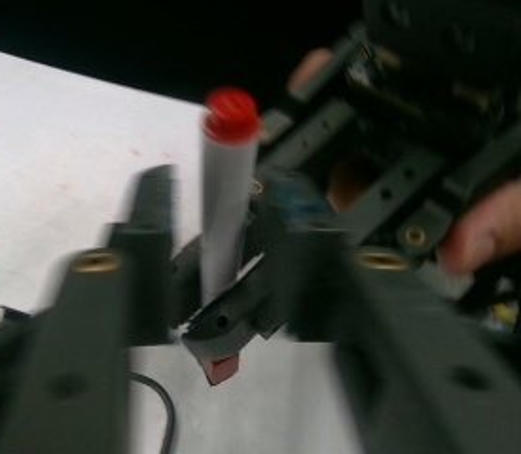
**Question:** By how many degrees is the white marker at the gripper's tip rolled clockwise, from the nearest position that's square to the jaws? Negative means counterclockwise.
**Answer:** 2

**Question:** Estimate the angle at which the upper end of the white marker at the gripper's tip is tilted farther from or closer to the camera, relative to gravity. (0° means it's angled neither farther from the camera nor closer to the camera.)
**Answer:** 4 degrees farther.

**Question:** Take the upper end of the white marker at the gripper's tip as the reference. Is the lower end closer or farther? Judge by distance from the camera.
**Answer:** Farther.

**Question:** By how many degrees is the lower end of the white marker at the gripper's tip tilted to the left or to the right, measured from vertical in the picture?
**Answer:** 5 degrees left.

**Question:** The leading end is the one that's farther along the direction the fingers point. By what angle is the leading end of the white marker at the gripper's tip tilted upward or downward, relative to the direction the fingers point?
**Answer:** 74 degrees down.

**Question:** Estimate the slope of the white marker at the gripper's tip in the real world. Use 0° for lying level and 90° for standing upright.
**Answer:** 79 degrees.

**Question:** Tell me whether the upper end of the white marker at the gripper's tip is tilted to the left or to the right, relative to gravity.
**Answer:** Left.

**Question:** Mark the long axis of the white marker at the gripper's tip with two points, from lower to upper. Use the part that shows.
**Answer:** (x=217, y=305) and (x=234, y=87)

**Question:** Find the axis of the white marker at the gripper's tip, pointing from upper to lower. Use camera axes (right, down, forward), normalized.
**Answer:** (-0.12, 0.83, 0.54)

